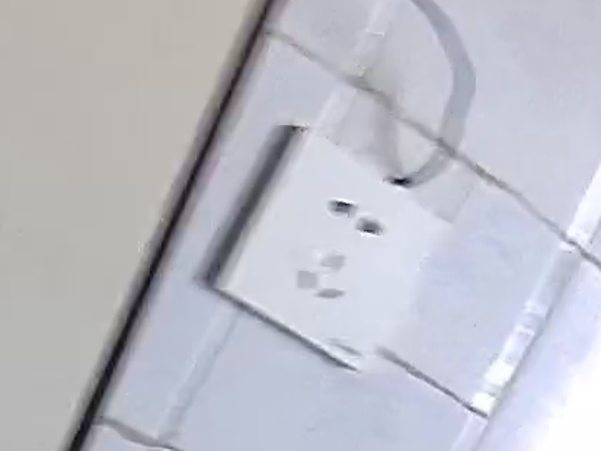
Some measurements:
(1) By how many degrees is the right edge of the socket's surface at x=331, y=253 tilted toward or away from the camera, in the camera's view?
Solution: Away by 25 deg.
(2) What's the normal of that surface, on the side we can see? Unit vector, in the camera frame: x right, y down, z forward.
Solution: x=0.40, y=0.08, z=-0.91
